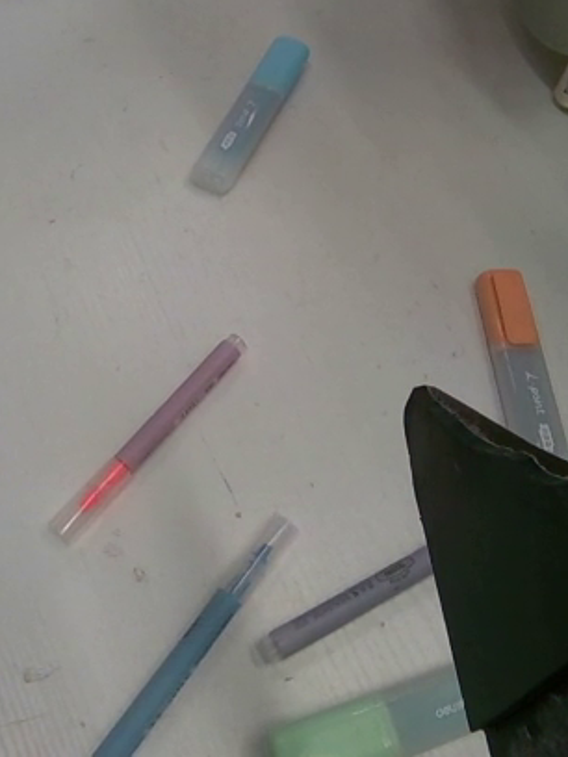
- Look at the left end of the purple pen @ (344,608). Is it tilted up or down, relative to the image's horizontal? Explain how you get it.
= Ends: left (255,656); right (432,559)
Result: Down
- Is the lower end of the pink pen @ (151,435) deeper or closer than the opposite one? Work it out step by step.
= Ends: lower (57,536); upper (240,340)
Axis, upper to lower (right, down, forward): [-0.61, 0.70, -0.37]
Result: Closer
